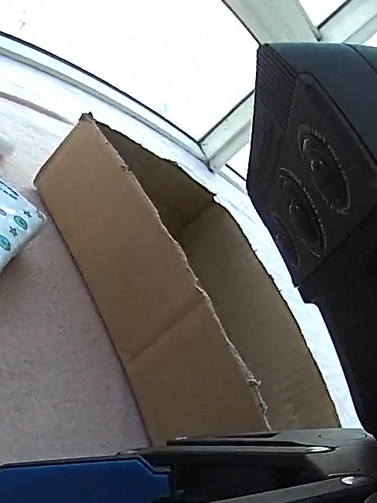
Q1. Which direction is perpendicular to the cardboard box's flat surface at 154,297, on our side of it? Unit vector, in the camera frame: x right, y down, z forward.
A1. [-0.58, -0.21, -0.79]

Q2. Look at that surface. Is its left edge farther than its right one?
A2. yes

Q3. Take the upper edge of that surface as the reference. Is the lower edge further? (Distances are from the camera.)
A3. no

